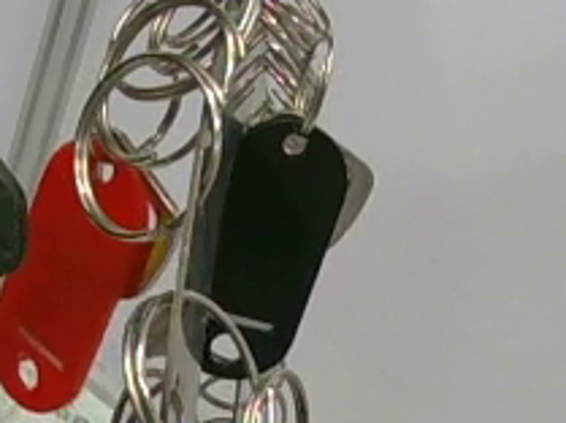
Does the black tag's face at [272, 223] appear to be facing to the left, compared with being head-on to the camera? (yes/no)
no
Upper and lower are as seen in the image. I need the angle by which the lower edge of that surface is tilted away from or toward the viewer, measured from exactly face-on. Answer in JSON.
{"direction": "toward", "degrees": 6}
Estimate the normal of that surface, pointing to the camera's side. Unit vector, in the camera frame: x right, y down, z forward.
(0.58, -0.10, -0.81)
